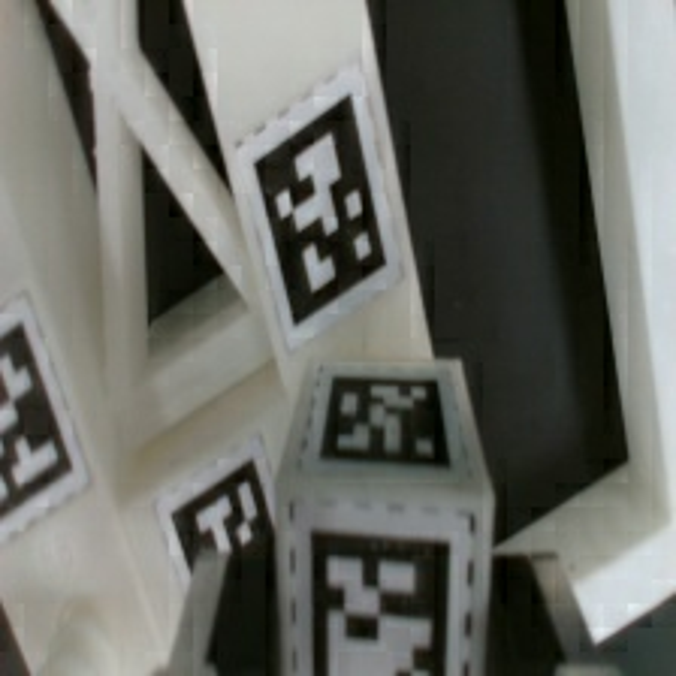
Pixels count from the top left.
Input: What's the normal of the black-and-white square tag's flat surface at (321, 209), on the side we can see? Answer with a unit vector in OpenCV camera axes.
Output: (-0.03, 0.26, -0.97)
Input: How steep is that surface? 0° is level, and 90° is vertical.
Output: 6 deg
